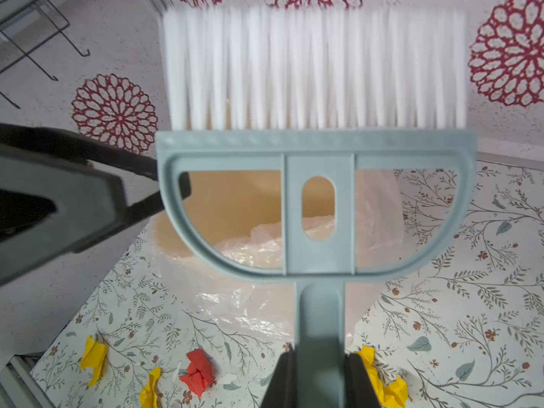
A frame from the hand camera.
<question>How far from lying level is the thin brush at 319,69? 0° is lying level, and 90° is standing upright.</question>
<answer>16°</answer>
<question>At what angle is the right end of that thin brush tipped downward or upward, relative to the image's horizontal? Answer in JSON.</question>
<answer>{"direction": "down", "degrees": 1}</answer>
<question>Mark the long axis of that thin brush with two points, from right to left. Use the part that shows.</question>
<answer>478,72 and 157,67</answer>
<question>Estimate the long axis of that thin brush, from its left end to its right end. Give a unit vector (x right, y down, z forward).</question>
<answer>[0.99, -0.02, -0.13]</answer>
